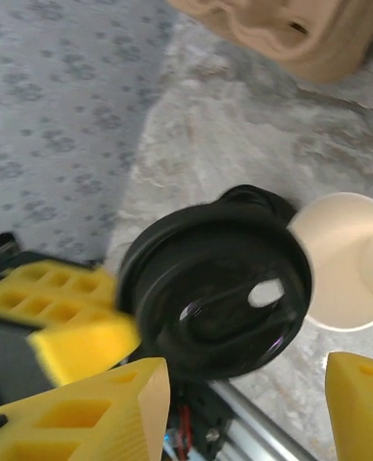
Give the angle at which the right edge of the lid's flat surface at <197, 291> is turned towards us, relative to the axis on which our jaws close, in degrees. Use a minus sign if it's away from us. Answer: -12
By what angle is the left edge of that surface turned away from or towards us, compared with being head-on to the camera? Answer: Towards by 7 degrees.
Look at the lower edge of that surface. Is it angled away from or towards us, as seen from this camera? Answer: Away.
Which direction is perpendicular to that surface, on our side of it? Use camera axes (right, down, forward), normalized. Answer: [0.07, 0.35, -0.93]
